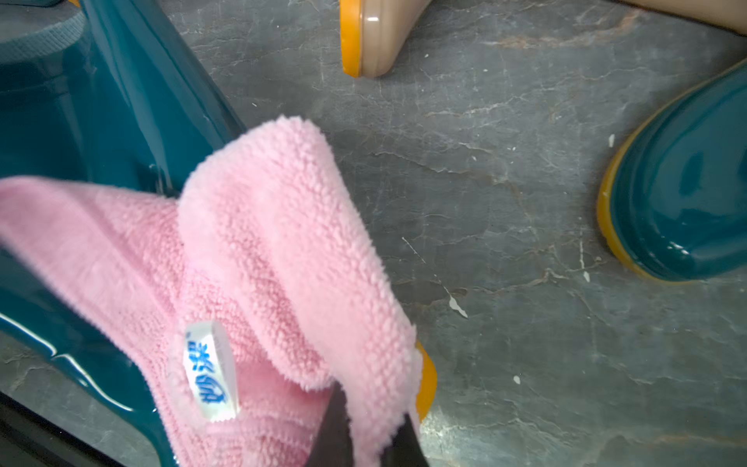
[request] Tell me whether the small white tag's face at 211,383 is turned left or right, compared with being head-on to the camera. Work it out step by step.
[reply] Normal (right, down, forward): (-0.07, 0.12, -0.99)
Result: Left.
